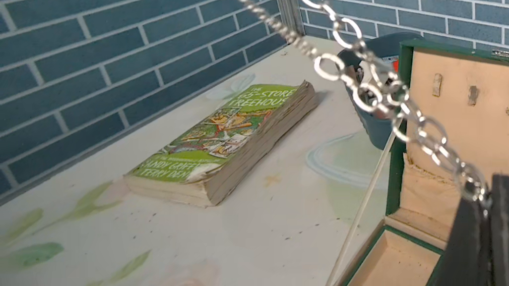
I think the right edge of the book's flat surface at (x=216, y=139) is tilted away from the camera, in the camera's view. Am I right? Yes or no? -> No
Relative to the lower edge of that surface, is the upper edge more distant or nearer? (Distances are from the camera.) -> More distant
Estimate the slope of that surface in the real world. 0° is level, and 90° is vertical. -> 4 degrees
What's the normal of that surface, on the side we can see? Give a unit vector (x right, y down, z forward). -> (-0.32, -0.79, -0.53)
